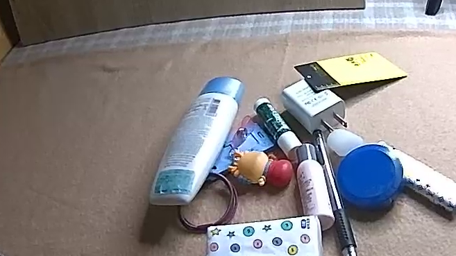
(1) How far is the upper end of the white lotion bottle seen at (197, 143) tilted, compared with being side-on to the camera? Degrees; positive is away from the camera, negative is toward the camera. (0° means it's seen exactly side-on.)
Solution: 40
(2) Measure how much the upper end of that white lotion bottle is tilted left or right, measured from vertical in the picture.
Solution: Right by 27°.
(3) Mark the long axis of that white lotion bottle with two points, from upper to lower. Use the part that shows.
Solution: (232, 76) and (164, 210)
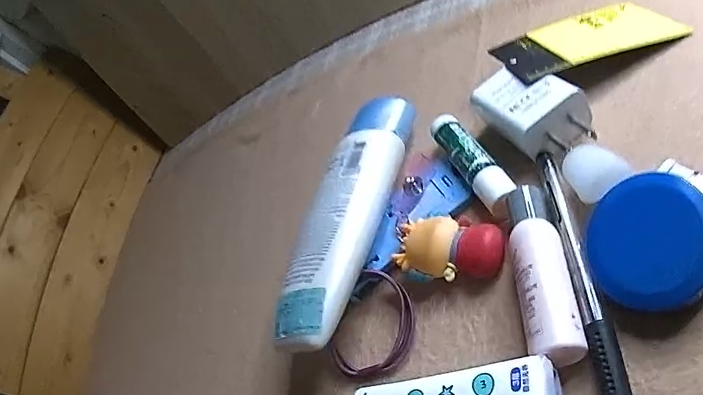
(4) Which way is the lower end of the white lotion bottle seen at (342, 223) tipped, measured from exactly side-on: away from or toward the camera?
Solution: Toward.
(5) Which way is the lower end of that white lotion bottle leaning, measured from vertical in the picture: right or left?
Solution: Left.
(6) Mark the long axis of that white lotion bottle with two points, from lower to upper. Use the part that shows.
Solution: (296, 353) and (398, 96)
